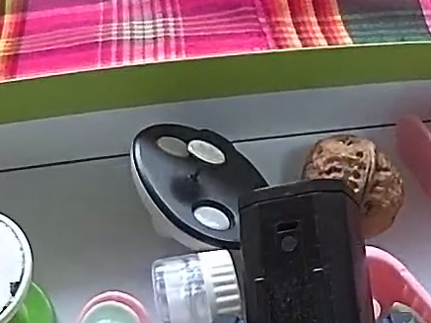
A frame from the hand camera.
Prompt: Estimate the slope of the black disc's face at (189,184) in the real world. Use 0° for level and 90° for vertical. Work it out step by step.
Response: Normal (right, down, forward): x=0.44, y=-0.64, z=-0.63
Up: x=-0.01, y=-0.66, z=-0.75
Result: 26°

